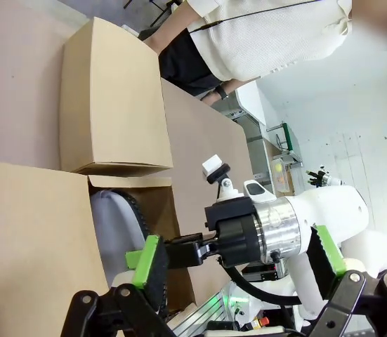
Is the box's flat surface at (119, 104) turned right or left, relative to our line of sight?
Right.
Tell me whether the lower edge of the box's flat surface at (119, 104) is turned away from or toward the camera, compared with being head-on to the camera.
Toward.
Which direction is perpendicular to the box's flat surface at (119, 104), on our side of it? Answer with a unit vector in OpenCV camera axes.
[0.84, -0.21, -0.50]
